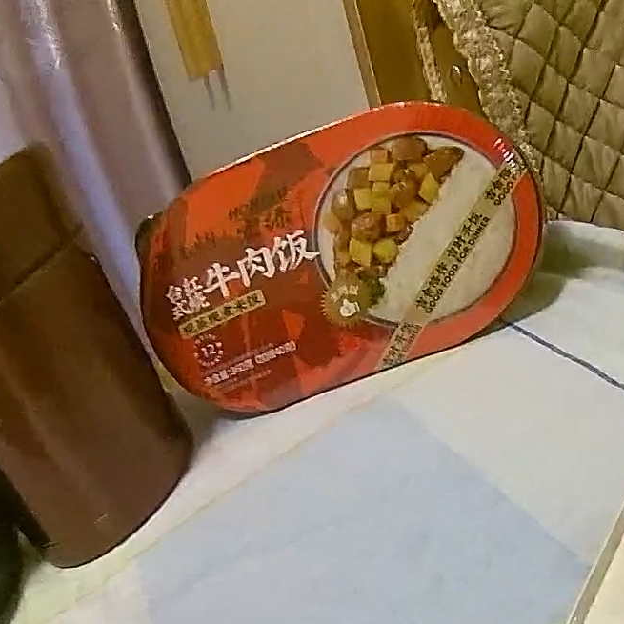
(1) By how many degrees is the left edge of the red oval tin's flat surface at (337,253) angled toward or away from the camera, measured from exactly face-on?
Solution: 9° away
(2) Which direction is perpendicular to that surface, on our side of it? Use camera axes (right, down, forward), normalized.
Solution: x=-0.18, y=0.15, z=-0.97
